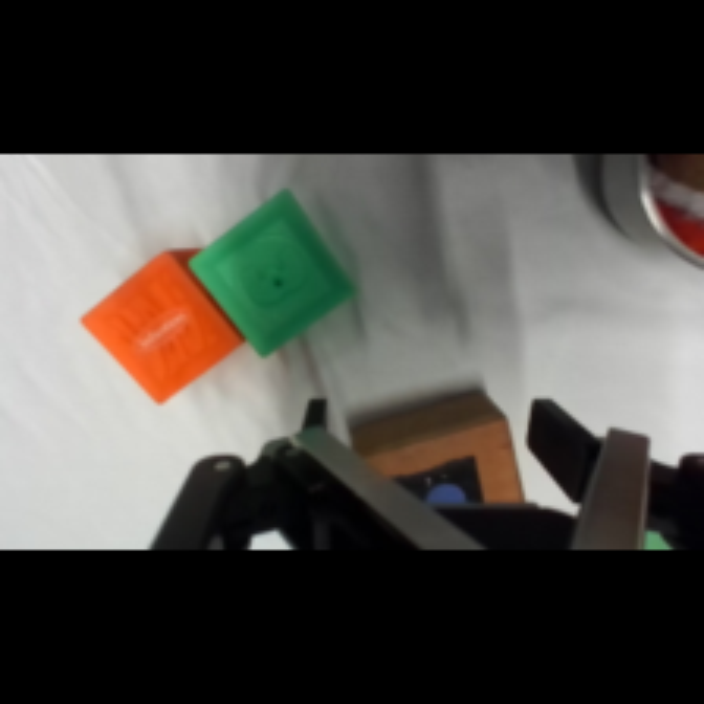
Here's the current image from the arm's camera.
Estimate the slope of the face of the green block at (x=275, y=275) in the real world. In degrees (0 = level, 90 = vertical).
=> 0°
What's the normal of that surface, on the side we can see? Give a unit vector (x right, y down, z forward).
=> (0.00, 0.26, -0.97)
